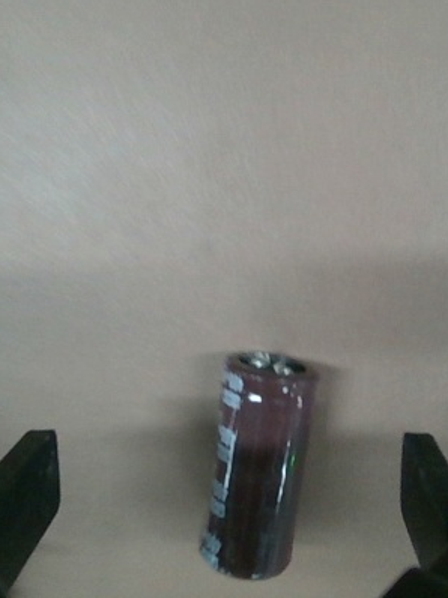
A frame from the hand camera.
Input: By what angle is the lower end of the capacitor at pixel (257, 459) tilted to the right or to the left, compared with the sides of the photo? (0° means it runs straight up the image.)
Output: left by 5°
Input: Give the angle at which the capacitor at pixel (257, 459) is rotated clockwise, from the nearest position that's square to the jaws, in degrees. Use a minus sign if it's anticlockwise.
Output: 6
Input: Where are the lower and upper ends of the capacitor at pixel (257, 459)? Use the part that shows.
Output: (246, 579) and (267, 352)
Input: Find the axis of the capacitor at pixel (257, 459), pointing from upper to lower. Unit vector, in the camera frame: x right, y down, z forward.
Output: (-0.09, 0.99, 0.06)
